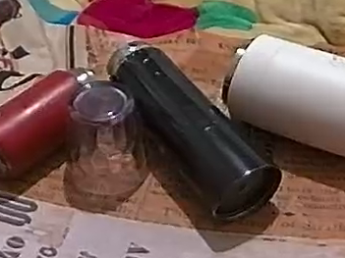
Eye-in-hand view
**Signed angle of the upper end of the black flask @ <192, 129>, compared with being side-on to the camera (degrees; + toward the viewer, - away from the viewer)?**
-38

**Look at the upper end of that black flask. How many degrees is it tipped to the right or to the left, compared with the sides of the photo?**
Left by 39°.

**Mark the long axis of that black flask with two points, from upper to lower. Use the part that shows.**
<126, 47> and <260, 209>

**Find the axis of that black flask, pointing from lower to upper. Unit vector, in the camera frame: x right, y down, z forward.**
[-0.47, -0.64, 0.61]

